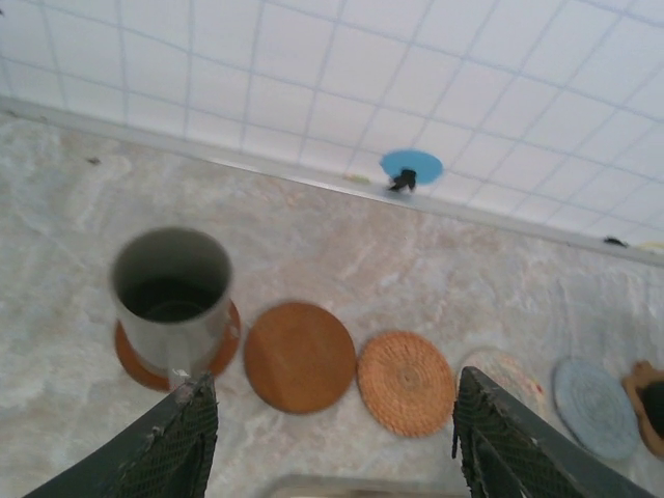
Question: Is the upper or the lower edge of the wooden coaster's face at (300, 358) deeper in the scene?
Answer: The upper edge

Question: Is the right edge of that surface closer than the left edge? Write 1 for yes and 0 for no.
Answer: 0

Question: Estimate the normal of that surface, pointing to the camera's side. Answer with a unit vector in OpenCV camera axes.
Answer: x=0.27, y=-0.56, z=-0.78

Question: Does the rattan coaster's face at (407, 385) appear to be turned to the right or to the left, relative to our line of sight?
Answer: To the right

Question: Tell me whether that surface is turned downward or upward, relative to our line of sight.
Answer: Upward

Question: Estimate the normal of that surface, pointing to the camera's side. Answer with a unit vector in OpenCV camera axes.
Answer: x=0.28, y=-0.56, z=-0.78

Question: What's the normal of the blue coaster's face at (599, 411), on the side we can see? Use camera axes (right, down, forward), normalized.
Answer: x=0.27, y=-0.55, z=-0.79

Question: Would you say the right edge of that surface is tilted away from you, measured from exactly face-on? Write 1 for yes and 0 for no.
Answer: 1

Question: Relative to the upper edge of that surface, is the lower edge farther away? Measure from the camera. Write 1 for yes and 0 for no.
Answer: 0

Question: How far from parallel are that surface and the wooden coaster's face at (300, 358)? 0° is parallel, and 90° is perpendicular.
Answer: 0 deg

